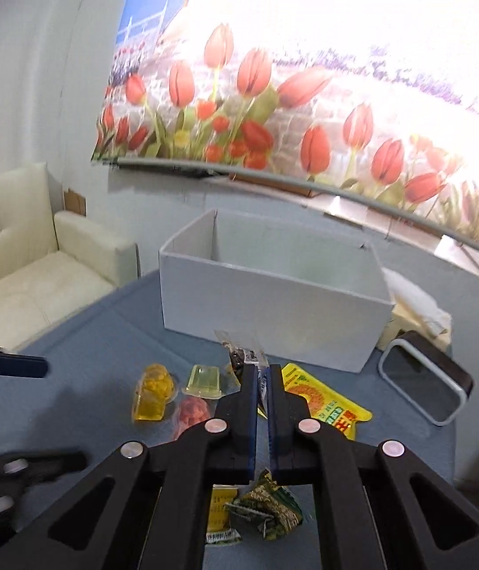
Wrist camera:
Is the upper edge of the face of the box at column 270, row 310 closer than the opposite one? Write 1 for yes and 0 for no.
1
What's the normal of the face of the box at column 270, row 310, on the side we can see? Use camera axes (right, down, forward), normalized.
[-0.25, 0.50, -0.83]
